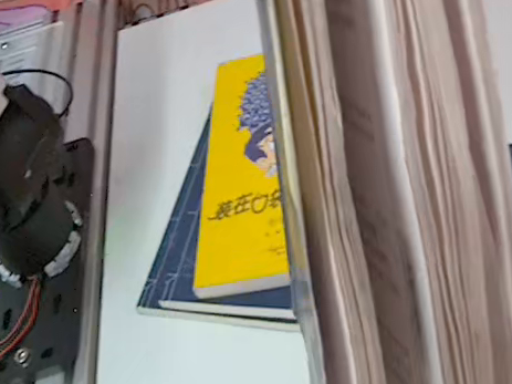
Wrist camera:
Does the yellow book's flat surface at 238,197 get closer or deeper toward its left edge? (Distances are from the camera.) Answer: deeper
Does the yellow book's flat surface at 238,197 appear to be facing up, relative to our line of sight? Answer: yes
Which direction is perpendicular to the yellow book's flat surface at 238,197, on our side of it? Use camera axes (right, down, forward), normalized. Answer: x=-0.32, y=-0.57, z=-0.76
